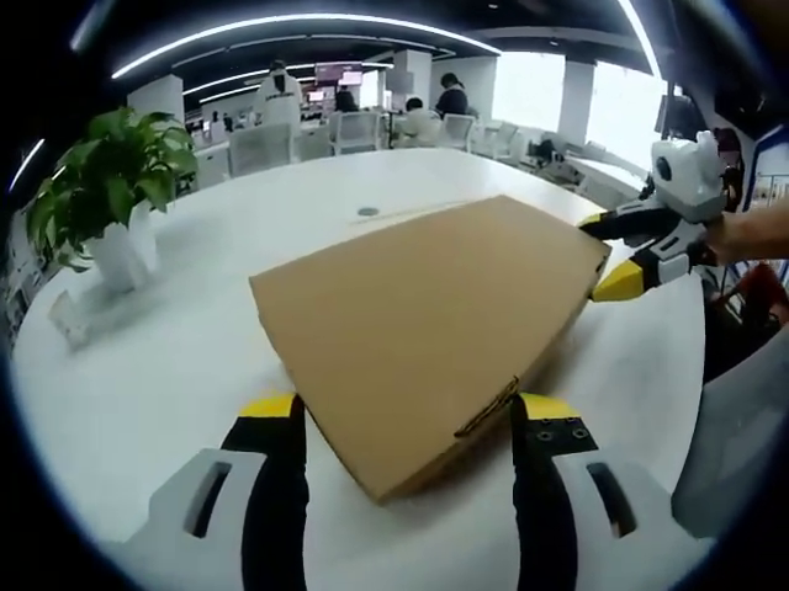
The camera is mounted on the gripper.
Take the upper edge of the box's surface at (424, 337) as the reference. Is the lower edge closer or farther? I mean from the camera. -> closer
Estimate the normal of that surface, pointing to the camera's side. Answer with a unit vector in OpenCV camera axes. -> (0.01, -0.74, -0.67)
